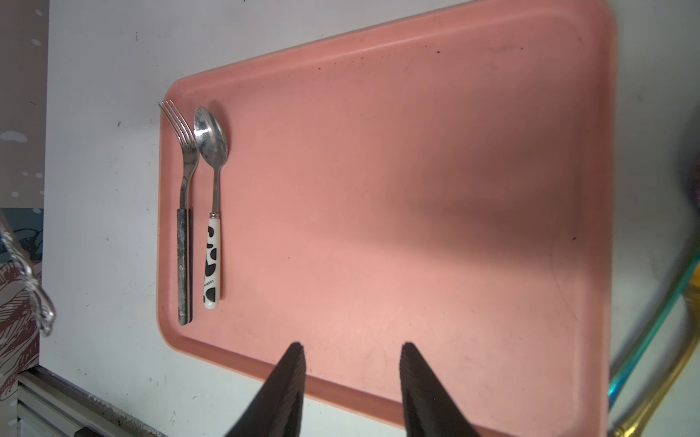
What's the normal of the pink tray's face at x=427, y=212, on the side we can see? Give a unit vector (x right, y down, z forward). [-0.37, 0.00, -0.93]
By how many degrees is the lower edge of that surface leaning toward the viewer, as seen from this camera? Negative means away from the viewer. 1
